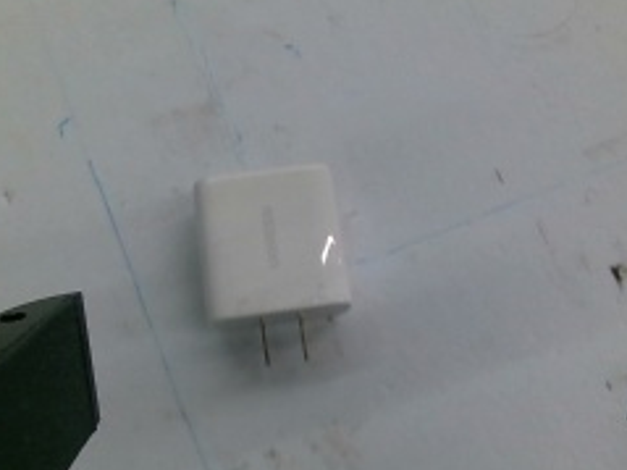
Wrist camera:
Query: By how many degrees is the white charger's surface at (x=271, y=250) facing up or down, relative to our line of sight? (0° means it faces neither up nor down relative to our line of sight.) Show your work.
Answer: Normal (right, down, forward): x=0.02, y=-0.32, z=-0.95
Result: up by 17 degrees
